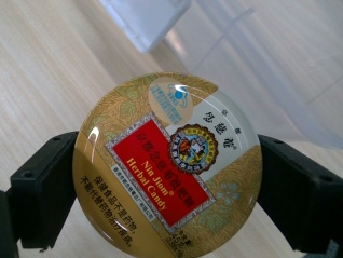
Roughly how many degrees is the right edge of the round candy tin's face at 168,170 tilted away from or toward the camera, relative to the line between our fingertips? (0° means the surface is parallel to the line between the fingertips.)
0 deg
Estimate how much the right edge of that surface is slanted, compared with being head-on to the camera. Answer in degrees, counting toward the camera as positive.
-8
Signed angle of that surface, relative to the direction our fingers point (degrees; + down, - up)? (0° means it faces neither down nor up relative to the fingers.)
-17
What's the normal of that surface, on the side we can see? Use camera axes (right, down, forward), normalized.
[0.15, 0.00, -0.99]
